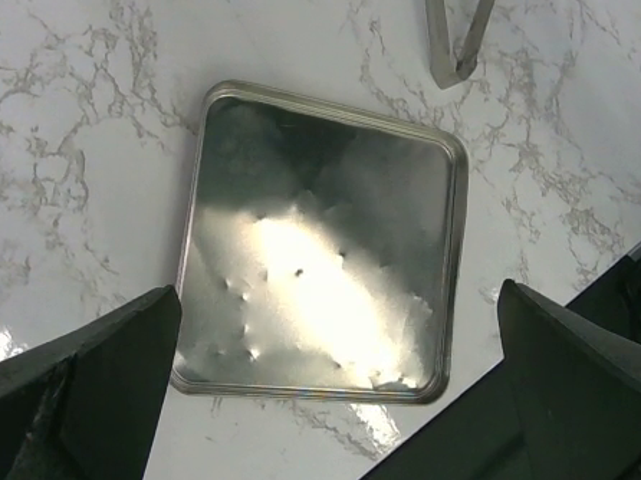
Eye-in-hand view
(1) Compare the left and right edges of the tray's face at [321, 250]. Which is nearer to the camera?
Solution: The left edge
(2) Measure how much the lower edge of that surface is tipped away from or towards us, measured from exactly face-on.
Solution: Towards us by 2 degrees
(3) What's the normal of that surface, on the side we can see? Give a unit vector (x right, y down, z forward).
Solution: [0.32, -0.05, -0.94]
